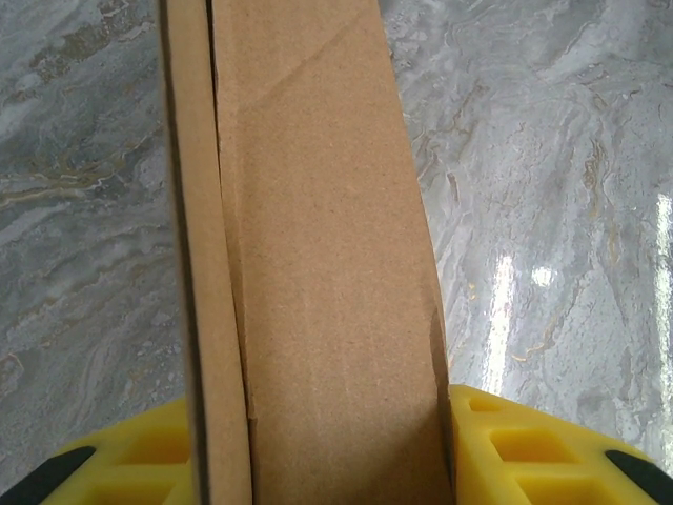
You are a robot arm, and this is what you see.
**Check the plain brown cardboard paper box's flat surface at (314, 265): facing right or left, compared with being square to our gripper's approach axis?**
Right

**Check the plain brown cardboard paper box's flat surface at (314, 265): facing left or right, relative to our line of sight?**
Right

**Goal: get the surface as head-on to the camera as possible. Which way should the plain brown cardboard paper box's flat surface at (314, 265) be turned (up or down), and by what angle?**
Turn it 15° down

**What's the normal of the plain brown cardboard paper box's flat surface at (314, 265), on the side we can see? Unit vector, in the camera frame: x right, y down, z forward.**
[0.25, -0.28, -0.93]

